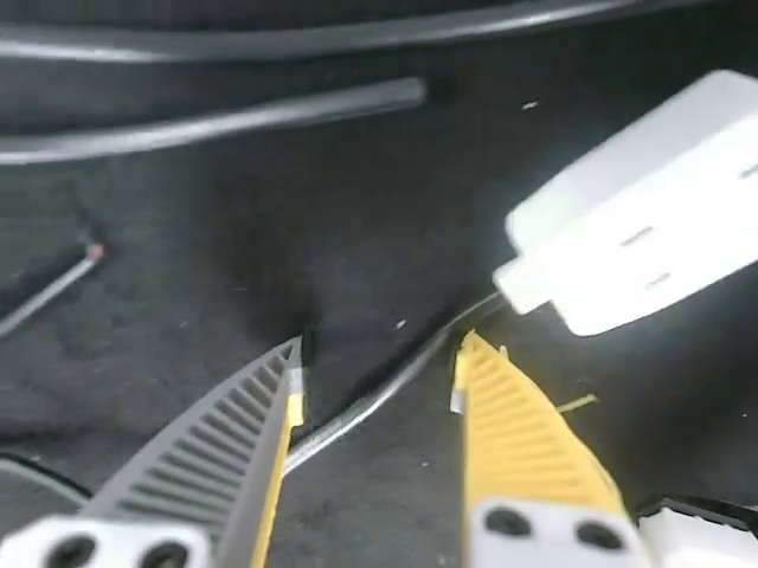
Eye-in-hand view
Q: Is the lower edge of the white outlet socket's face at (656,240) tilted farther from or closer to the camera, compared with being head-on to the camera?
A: farther
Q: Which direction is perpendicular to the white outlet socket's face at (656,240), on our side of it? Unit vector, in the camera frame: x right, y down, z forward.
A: x=-0.01, y=0.48, z=-0.88
